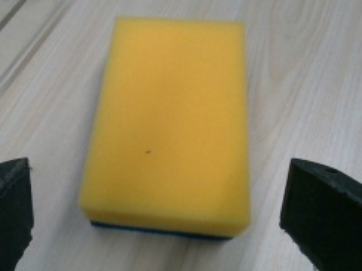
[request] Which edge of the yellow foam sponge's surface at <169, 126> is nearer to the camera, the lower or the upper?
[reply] lower
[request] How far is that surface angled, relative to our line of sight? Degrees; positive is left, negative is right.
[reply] -4
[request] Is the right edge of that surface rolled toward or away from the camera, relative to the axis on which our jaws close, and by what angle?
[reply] 3 deg toward
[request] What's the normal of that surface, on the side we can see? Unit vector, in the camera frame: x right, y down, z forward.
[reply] x=0.09, y=-0.48, z=-0.87
